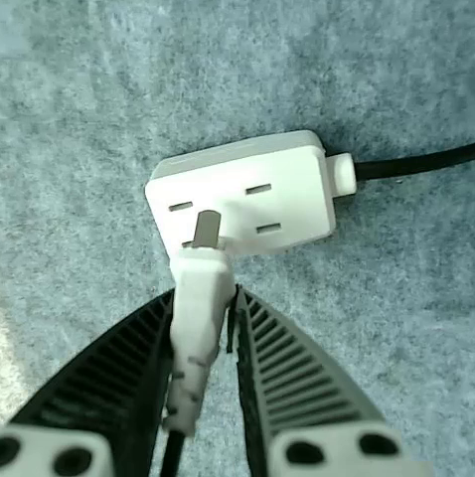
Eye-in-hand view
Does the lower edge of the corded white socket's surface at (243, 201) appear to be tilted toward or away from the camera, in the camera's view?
Away.
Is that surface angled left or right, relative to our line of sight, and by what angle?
4 deg left.
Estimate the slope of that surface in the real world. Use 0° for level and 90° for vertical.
2 deg.
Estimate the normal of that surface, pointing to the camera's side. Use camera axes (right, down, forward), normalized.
[-0.07, 0.42, -0.90]
